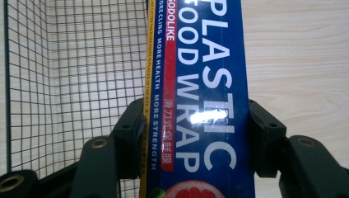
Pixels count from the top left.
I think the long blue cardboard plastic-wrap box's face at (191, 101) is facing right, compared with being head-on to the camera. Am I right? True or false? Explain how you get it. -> Normal (right, down, forward): x=0.12, y=-0.22, z=-0.97
Result: True.
